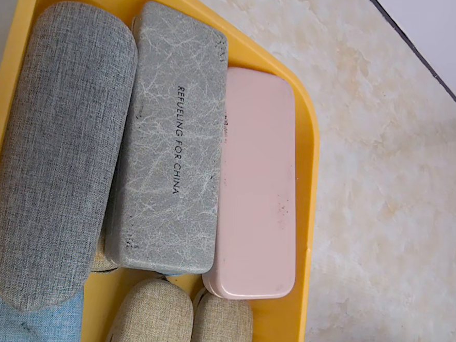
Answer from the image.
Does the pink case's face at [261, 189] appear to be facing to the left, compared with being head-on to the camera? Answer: no
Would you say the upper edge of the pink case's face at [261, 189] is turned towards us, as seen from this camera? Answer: no
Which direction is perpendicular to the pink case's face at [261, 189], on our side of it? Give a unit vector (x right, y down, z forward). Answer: [0.55, -0.19, -0.82]
